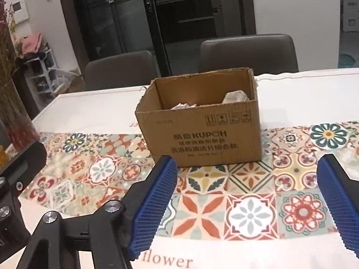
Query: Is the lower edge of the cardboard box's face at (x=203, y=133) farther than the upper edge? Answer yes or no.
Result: Yes
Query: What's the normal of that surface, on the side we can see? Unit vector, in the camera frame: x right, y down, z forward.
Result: [-0.19, 0.64, -0.74]
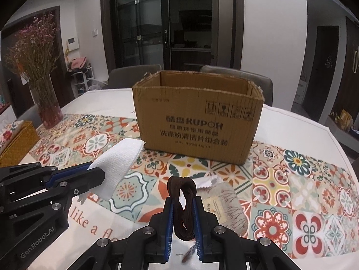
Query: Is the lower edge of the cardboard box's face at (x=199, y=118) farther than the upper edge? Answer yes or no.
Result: Yes
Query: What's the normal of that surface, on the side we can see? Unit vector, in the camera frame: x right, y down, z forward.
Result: [-0.27, 0.57, -0.77]
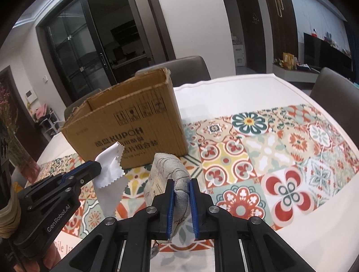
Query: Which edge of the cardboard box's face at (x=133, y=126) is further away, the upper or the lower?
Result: Lower
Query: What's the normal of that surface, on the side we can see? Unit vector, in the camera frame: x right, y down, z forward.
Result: [0.11, 0.62, -0.77]
